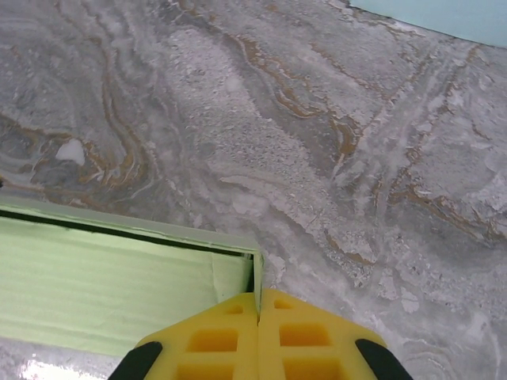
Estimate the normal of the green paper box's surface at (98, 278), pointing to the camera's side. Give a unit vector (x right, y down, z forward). x=-0.07, y=0.06, z=-1.00
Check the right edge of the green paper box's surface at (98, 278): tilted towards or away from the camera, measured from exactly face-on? Towards the camera
